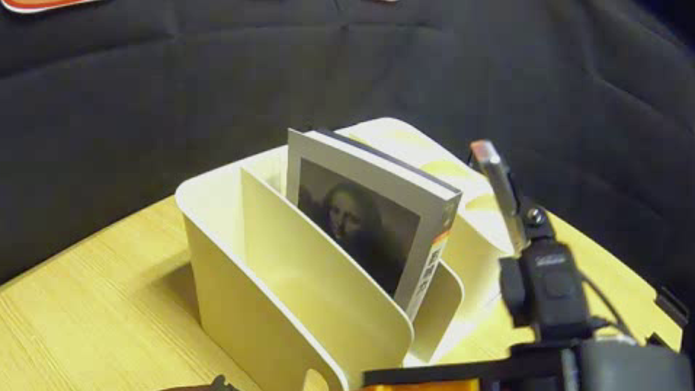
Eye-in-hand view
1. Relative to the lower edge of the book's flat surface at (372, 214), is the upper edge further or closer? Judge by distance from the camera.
closer
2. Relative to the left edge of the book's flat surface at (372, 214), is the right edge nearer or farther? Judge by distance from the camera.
nearer
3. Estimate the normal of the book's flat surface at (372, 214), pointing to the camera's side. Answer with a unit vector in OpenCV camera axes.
[-0.64, 0.25, -0.73]
